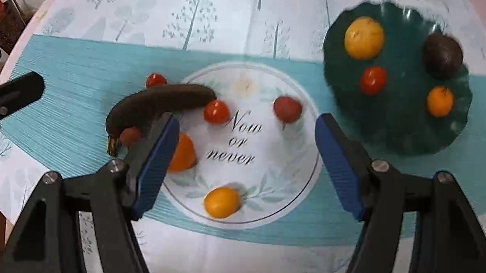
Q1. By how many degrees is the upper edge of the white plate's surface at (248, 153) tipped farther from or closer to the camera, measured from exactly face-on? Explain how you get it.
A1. Normal (right, down, forward): [-0.07, -0.27, -0.96]
Result: 12 degrees farther from the camera.

